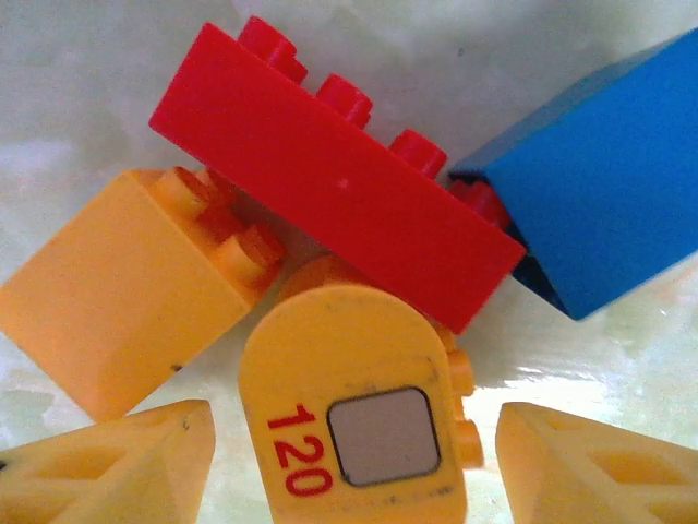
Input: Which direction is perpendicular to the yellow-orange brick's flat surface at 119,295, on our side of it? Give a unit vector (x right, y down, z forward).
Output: [-0.02, 0.22, -0.98]
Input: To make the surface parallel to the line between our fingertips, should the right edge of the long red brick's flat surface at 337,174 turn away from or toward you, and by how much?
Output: turn it 2 degrees away from me
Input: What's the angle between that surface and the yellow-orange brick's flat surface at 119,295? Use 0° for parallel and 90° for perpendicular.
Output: 2 degrees
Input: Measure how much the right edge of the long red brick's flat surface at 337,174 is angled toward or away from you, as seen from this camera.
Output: 4 degrees toward
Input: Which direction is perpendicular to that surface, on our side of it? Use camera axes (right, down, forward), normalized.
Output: [-0.05, 0.23, -0.97]
